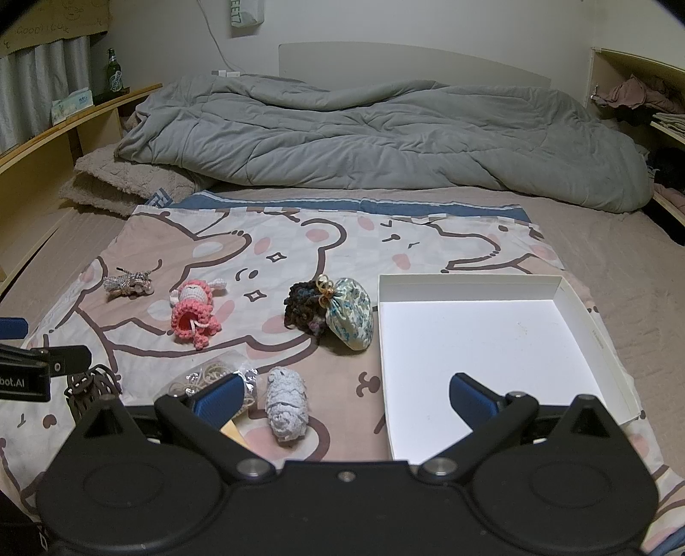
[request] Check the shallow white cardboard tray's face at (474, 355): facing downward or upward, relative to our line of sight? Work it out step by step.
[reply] Normal (right, down, forward): [-0.03, -0.78, -0.63]
Result: Upward
